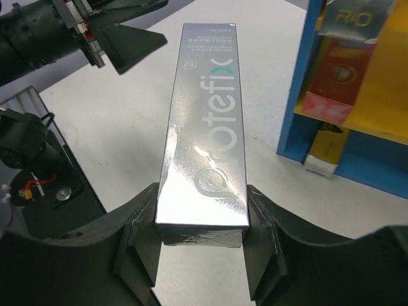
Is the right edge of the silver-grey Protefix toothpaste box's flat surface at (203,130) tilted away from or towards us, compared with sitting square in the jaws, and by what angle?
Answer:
Towards by 2 degrees
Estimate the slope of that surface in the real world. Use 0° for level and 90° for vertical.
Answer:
8 degrees
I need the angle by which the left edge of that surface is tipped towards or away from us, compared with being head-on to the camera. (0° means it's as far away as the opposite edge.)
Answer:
Away by 1 degree
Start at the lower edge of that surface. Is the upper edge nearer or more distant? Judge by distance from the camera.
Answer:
More distant
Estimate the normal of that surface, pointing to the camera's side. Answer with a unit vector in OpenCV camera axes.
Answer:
x=-0.02, y=-0.55, z=-0.83
